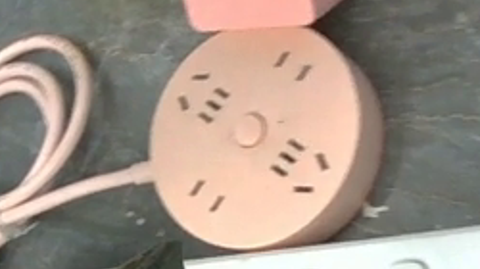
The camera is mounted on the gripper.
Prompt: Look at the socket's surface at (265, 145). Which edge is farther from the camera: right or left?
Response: Left

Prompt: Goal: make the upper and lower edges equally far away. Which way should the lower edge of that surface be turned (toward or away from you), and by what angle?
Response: Turn it 16° away from me

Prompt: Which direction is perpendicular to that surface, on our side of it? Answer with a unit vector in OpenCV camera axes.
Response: [-0.50, -0.26, -0.83]

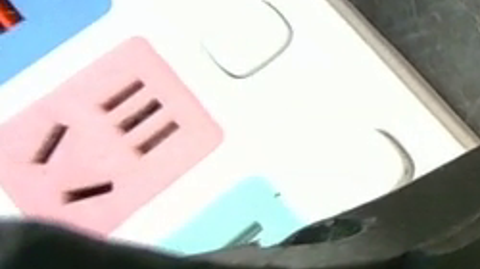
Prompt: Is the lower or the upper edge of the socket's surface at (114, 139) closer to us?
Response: Lower

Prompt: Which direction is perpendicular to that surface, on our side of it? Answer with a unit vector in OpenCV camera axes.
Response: [-0.46, -0.27, -0.85]

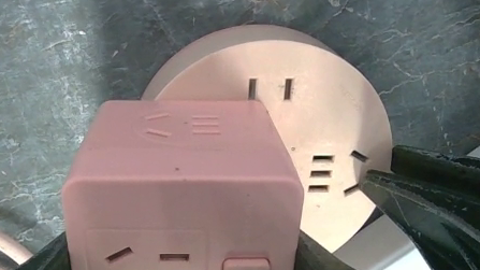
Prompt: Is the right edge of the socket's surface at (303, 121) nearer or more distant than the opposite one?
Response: More distant

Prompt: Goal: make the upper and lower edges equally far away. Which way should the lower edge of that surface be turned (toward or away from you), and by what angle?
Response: Turn it 19° toward me

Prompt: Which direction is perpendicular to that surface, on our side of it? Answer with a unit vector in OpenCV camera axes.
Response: [0.16, 0.34, -0.93]

